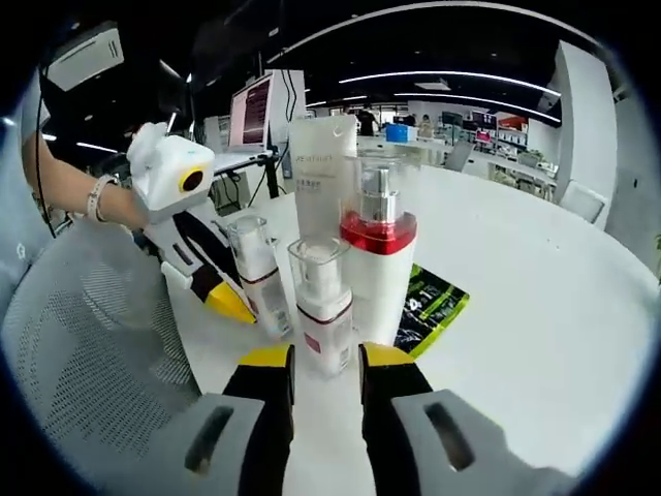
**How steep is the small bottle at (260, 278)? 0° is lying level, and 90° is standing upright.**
89°

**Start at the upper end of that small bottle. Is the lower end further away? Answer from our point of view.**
yes

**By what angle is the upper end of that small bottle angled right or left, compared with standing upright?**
1° right

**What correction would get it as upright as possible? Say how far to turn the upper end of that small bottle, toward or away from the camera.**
turn it 1° toward the camera

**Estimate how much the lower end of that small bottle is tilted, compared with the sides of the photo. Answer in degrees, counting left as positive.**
-16

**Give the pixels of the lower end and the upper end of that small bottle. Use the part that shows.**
(279, 338) and (245, 216)

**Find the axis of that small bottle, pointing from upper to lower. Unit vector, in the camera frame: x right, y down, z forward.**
x=0.04, y=0.87, z=0.50

